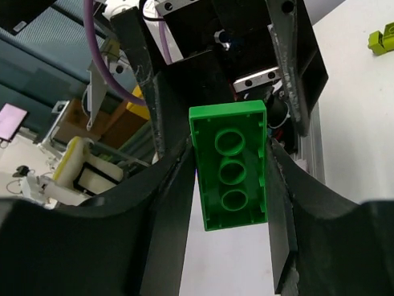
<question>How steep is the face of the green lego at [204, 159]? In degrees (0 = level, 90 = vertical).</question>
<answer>84 degrees</answer>
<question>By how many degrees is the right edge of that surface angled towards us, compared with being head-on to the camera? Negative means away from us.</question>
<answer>1</answer>
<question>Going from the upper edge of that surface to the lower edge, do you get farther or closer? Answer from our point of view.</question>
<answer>farther</answer>
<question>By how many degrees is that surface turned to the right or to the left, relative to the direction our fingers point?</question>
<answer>right by 6 degrees</answer>
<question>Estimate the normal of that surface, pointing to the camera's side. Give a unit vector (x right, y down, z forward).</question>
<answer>x=-0.03, y=0.56, z=-0.83</answer>
